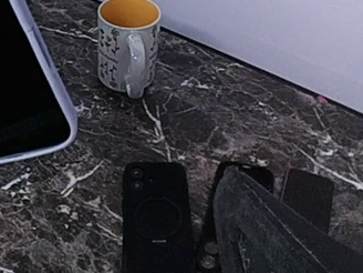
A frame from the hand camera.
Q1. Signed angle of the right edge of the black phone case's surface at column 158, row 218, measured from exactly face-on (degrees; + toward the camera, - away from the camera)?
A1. -8

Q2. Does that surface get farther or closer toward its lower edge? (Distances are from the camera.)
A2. closer

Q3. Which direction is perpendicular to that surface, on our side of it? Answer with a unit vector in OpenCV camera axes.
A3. (0.15, -0.63, -0.76)

